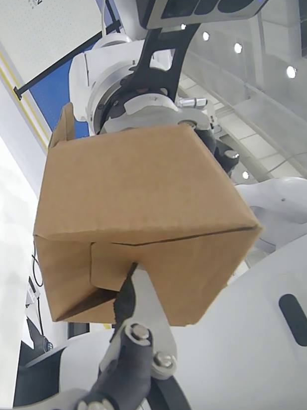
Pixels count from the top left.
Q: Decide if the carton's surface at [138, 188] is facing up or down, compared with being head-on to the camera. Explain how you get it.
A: Normal (right, down, forward): (0.18, -0.71, -0.68)
Result: up
